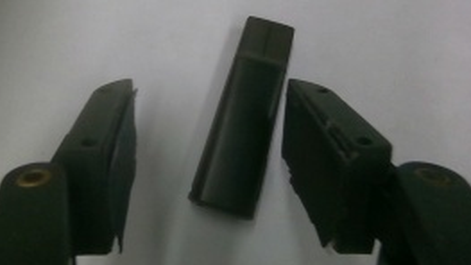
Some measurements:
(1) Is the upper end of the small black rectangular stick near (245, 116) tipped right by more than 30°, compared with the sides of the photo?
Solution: no
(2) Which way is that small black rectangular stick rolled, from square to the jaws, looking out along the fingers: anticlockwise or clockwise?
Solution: clockwise
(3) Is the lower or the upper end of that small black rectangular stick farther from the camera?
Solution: upper
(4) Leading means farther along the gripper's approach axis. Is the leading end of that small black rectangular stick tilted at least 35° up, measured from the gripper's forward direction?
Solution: yes
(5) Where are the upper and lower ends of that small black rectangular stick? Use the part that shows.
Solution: (271, 21) and (219, 211)
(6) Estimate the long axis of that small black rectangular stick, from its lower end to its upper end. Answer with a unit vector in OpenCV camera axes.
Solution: [0.26, -0.93, 0.27]
